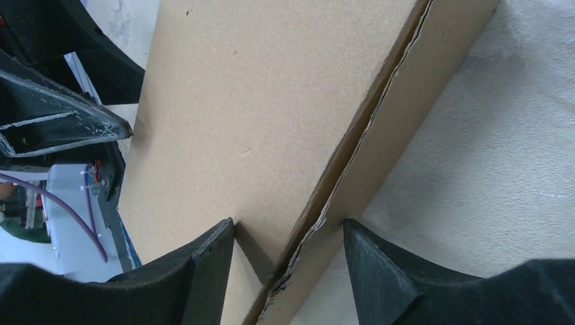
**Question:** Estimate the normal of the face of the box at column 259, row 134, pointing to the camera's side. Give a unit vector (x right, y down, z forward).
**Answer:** (-0.69, 0.00, -0.72)

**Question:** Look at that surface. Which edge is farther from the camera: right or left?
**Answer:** The left edge

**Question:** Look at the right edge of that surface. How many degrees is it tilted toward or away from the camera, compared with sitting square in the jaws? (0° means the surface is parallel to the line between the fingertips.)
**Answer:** Toward the camera by 43°

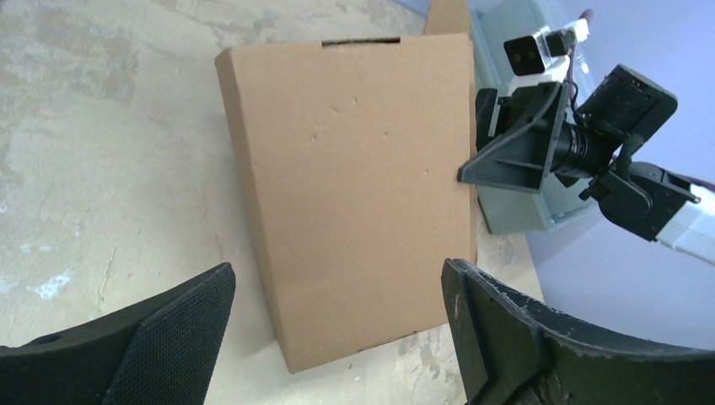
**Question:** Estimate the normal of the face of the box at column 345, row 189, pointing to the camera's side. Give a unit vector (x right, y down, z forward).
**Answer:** (0.34, 0.25, -0.91)

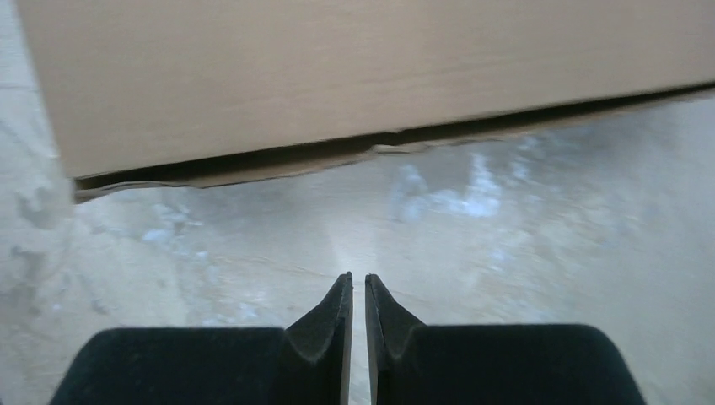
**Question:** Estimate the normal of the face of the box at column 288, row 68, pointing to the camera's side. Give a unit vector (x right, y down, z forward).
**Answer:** (0.03, 0.15, -0.99)

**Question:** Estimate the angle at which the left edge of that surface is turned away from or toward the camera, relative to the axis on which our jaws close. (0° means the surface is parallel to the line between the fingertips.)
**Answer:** Toward the camera by 2°

